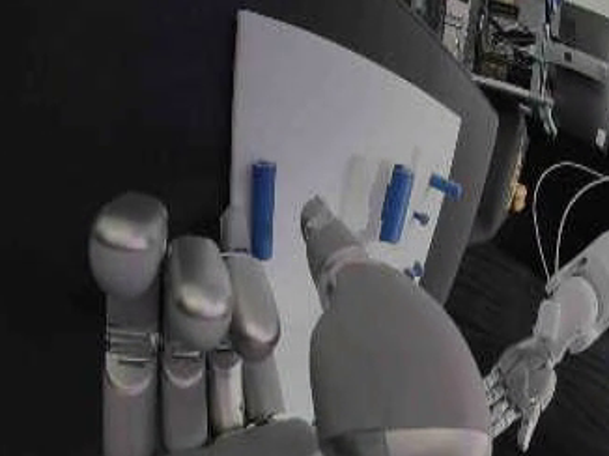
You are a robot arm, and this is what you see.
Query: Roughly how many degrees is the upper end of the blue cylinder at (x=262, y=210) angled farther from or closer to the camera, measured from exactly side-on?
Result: Closer by 19 deg
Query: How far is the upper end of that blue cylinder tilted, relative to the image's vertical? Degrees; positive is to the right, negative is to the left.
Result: 1
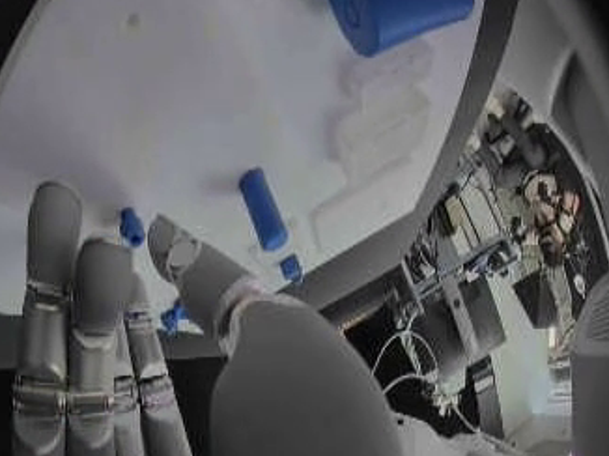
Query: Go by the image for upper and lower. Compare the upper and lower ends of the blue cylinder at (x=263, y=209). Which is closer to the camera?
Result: Lower
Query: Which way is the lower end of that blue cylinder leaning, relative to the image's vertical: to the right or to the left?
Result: Right
